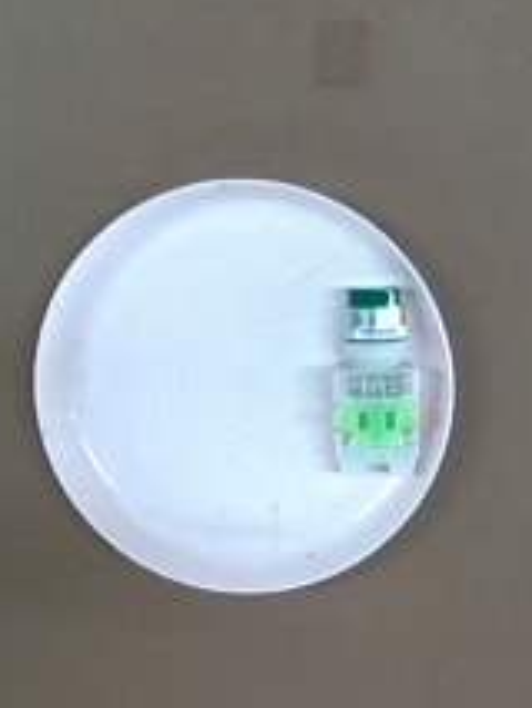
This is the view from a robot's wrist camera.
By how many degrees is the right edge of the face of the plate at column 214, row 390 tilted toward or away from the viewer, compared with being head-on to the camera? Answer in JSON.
{"direction": "toward", "degrees": 7}
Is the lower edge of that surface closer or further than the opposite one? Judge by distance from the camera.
Further.
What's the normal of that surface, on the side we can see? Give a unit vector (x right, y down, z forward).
[-0.08, 0.13, -0.99]
